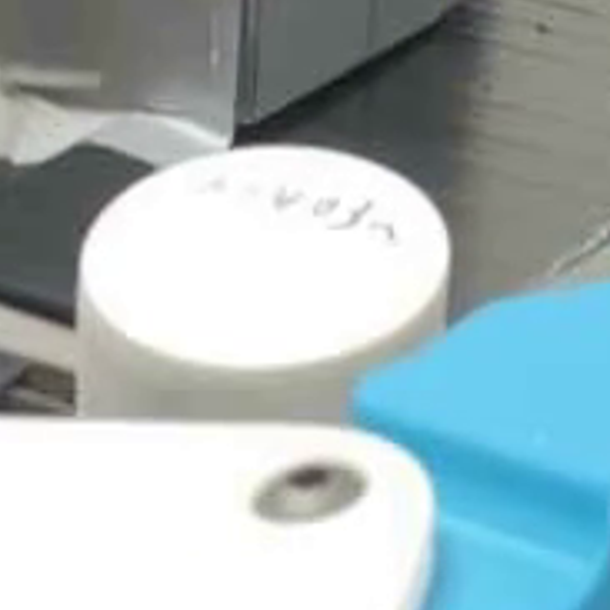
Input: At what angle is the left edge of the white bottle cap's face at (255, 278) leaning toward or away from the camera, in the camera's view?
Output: 3° away
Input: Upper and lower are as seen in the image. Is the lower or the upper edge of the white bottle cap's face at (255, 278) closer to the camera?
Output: lower
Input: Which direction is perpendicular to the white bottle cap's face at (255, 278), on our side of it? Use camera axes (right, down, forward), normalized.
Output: x=-0.02, y=-0.80, z=-0.60
